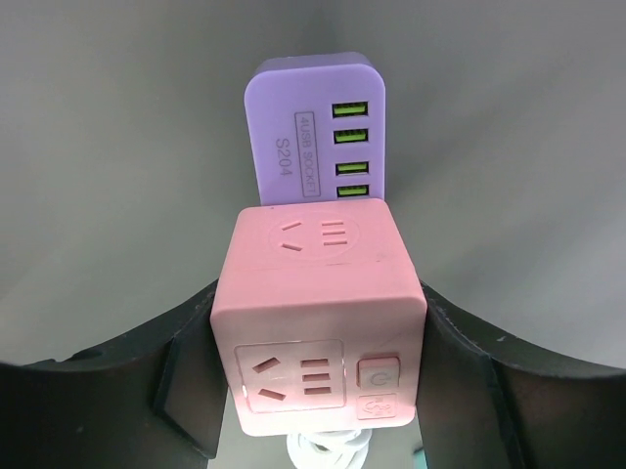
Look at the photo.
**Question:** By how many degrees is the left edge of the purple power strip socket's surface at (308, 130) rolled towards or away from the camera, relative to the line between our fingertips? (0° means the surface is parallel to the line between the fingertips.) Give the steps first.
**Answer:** Normal (right, down, forward): (0.03, 0.50, -0.86)
Line between the fingertips: (1.00, 0.00, -0.03)
Result: 3° towards.

